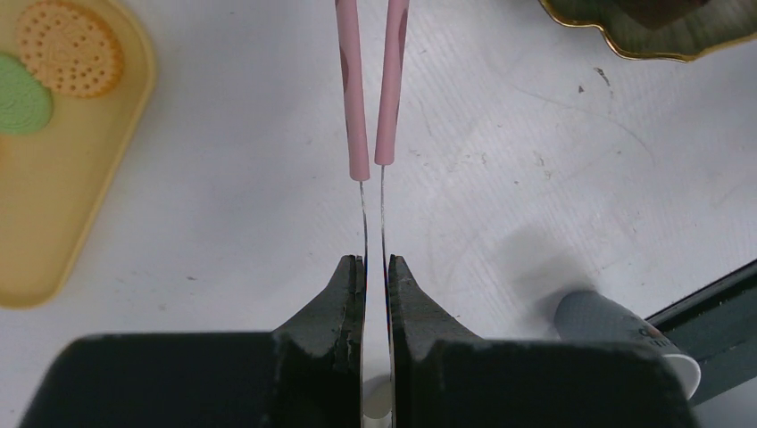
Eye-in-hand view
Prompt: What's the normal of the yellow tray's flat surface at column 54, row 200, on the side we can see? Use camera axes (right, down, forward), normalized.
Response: x=0.11, y=0.41, z=-0.91

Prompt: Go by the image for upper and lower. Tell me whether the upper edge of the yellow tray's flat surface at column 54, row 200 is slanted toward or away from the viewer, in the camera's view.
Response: Toward the viewer.

